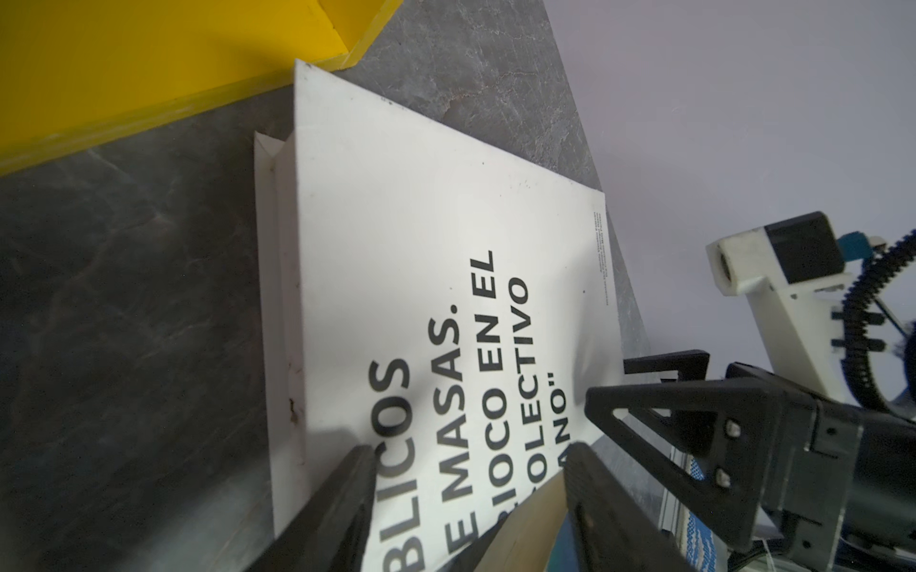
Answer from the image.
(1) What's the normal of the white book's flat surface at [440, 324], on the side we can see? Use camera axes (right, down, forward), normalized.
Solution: [0.68, -0.12, -0.72]
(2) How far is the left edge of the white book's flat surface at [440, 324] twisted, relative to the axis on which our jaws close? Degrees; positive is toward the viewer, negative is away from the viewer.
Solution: 43
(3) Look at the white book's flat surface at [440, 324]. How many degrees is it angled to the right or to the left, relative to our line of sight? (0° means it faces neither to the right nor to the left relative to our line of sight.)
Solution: 40° right
